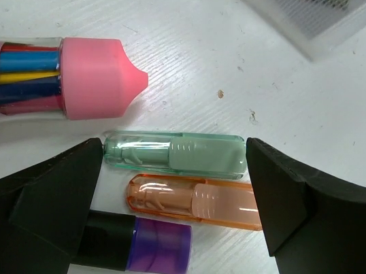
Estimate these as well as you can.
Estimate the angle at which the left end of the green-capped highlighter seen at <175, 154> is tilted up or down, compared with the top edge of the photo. 6 degrees up
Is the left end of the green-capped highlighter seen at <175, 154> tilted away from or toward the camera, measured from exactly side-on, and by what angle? 3 degrees toward
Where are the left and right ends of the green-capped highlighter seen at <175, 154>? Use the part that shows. <104, 146> and <246, 162>
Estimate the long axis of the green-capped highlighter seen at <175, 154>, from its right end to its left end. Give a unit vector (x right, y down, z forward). [-0.99, -0.11, -0.07]
